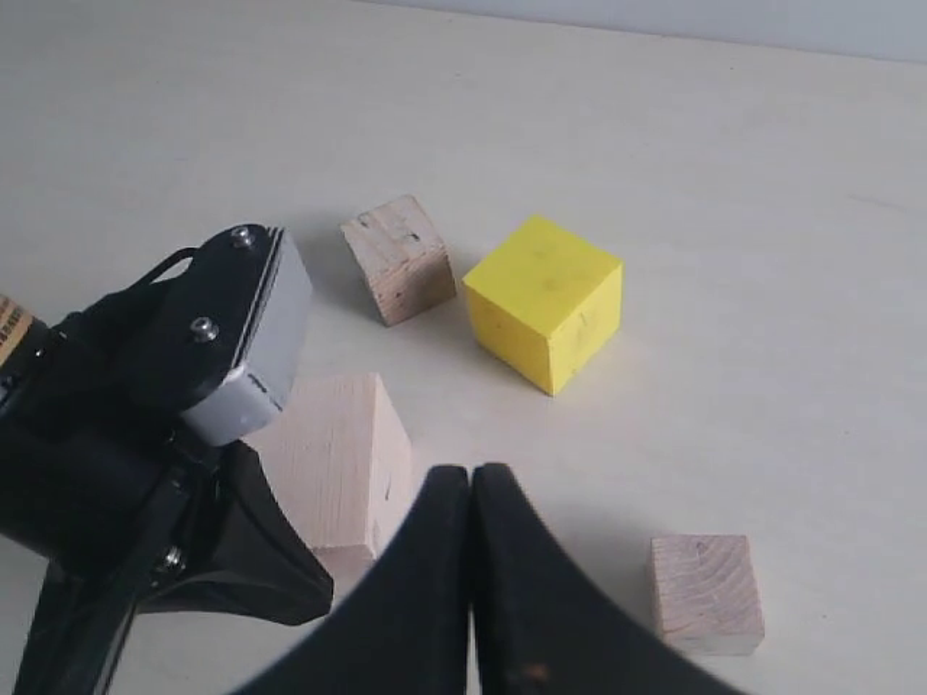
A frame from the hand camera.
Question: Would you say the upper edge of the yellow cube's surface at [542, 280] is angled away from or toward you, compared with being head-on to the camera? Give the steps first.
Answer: Normal (right, down, forward): x=-0.17, y=-0.54, z=-0.82
Result: away from me

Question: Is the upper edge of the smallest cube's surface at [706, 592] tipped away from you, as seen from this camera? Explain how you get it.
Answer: Normal (right, down, forward): x=-0.17, y=-0.54, z=-0.82
Result: yes

